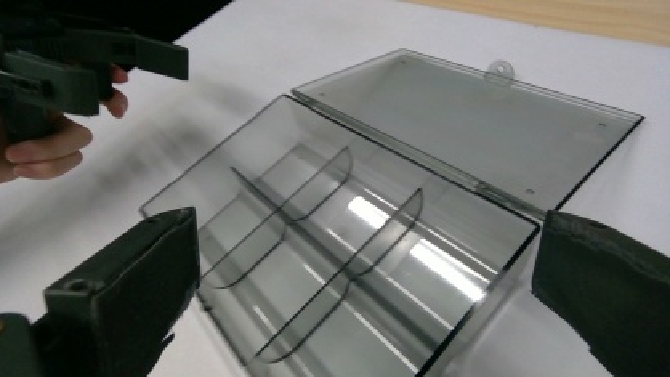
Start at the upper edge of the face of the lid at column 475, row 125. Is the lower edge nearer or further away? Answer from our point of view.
nearer
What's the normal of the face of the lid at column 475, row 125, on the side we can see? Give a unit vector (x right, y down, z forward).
(-0.27, -0.60, -0.75)
